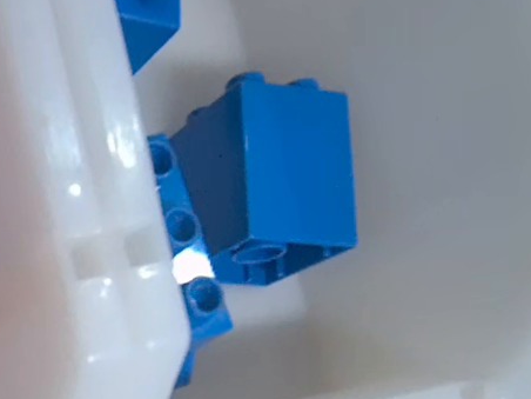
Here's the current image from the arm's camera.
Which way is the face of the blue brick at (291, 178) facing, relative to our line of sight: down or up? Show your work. Normal (right, down, forward): [0.59, -0.34, -0.73]
Result: up
